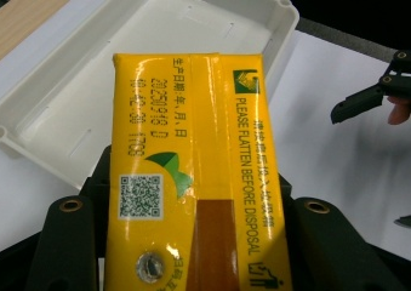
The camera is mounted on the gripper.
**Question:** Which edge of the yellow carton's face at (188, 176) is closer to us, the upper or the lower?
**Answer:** Lower.

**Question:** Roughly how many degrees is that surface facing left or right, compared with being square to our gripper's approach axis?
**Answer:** 1° right.

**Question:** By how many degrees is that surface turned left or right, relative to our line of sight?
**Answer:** 8° right.

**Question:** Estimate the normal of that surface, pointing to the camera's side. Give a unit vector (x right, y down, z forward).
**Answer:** x=0.20, y=-0.26, z=-0.94

